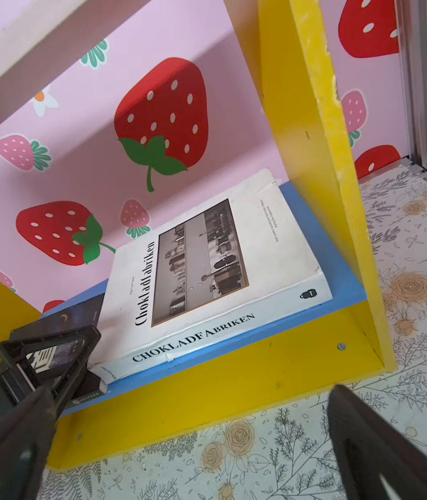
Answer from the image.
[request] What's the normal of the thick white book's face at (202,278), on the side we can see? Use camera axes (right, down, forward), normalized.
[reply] (-0.47, -0.64, -0.61)
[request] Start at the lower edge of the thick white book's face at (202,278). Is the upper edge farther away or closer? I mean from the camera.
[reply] farther away
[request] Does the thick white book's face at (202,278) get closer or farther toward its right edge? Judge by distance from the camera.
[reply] closer
